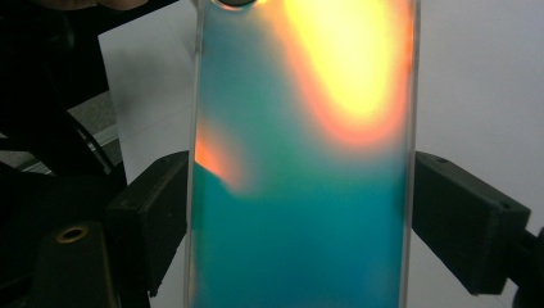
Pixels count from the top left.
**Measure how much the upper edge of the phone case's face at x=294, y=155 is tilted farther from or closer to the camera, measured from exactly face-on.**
0 degrees

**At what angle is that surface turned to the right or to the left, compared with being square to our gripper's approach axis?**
1 degree left

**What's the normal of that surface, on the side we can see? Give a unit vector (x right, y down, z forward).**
(-0.02, -0.01, -1.00)

